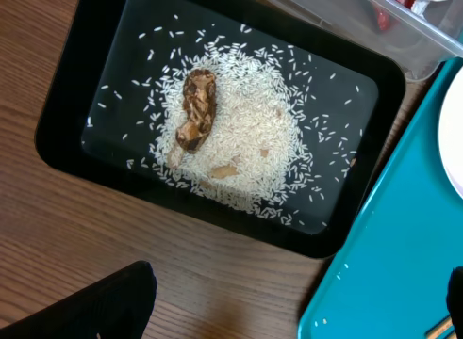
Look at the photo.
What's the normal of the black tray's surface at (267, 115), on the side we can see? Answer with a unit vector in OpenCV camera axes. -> [-0.14, 0.11, -0.98]
